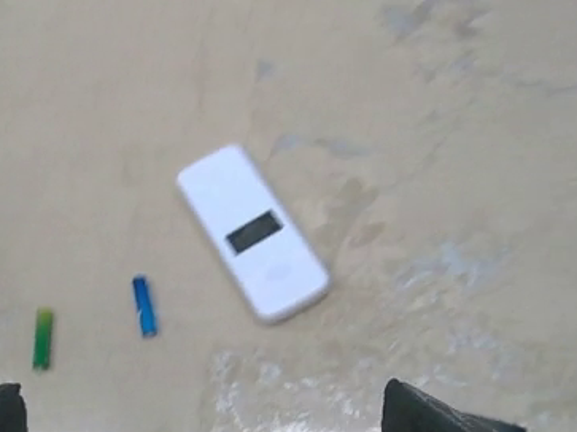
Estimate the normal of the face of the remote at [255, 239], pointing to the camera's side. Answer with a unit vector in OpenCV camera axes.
[-0.06, -0.47, -0.88]
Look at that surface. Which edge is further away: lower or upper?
the upper edge
